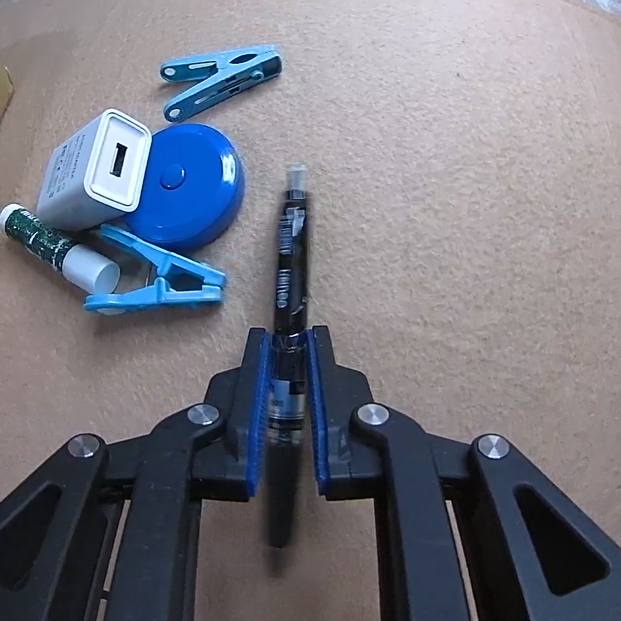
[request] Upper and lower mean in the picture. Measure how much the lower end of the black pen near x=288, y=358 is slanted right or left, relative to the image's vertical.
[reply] Left by 3 degrees.
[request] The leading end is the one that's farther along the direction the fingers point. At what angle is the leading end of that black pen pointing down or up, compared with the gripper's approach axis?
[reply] Up by 59 degrees.
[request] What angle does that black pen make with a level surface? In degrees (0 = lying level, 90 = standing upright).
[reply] 2 degrees.
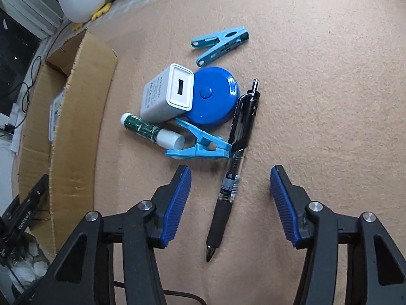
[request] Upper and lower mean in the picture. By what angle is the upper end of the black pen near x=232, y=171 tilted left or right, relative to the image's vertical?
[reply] Right by 14 degrees.
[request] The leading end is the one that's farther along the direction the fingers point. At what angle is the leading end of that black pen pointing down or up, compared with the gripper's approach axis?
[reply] Up by 63 degrees.
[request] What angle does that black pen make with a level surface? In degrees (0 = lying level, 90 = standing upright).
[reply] 2 degrees.
